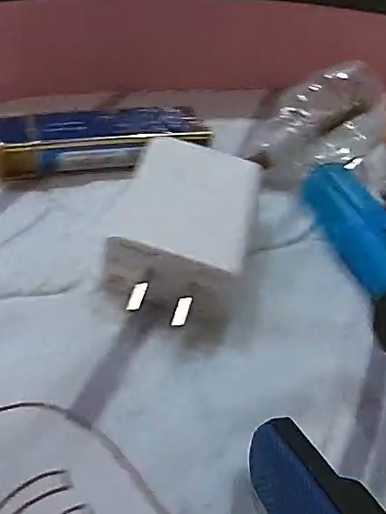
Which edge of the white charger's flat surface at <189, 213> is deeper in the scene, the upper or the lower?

upper

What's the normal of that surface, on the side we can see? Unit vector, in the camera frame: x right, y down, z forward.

[0.21, -0.65, -0.73]

